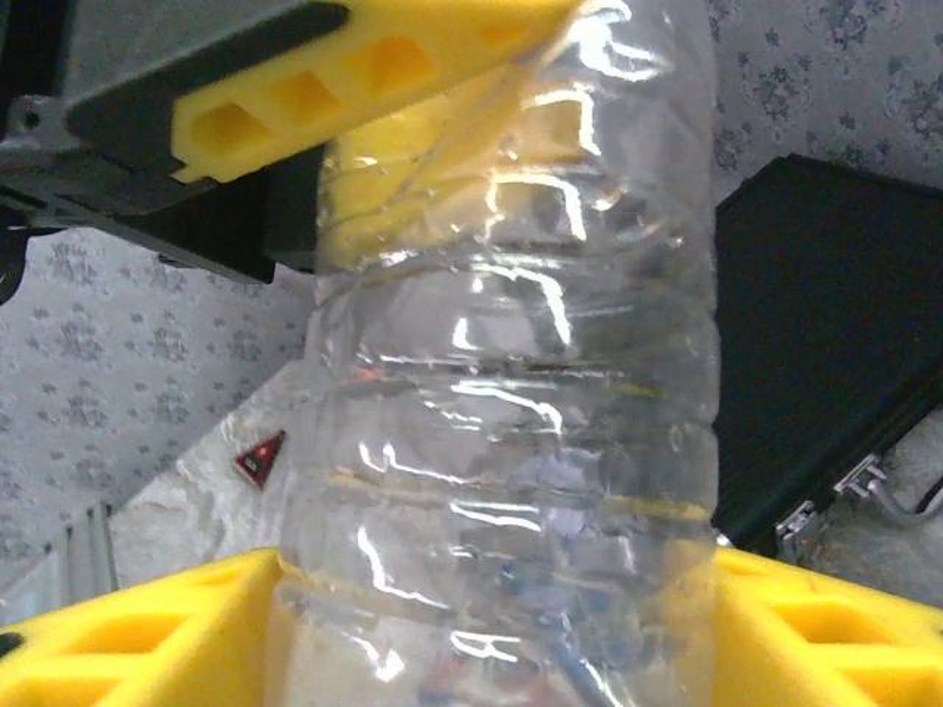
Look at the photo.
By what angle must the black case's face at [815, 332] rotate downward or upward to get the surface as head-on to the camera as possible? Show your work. Normal (right, down, forward): x=-0.42, y=-0.61, z=-0.68
Result: turn it 39° down
